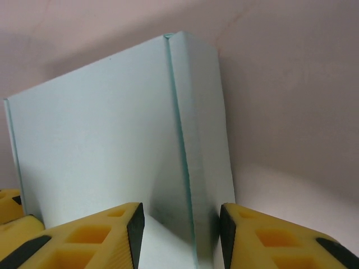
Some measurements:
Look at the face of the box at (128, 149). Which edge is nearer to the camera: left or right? The right edge
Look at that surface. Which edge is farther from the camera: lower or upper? The lower edge
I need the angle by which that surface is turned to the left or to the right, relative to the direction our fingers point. 31 deg to the left
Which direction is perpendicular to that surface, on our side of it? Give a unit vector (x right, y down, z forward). [-0.50, 0.10, -0.86]
